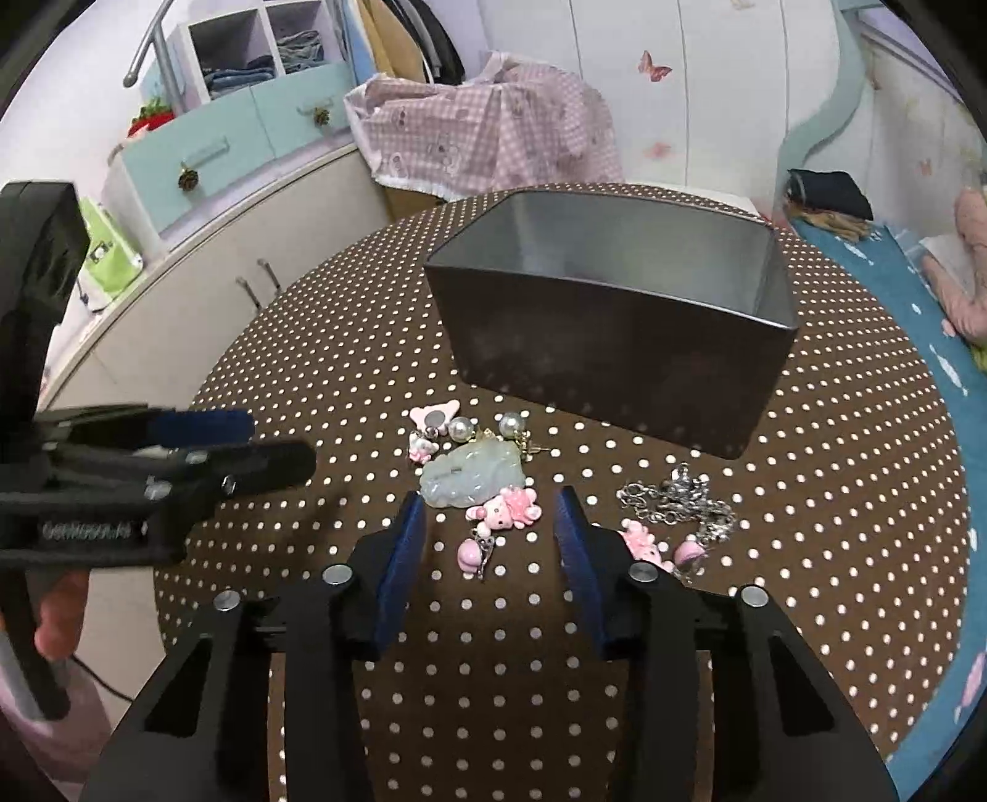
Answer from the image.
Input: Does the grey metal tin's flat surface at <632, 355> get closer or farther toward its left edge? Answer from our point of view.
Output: Farther
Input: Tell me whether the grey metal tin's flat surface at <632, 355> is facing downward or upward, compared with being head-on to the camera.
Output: Down
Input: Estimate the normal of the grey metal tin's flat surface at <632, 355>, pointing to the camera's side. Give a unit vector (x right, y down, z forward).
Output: (-0.48, 0.71, -0.52)
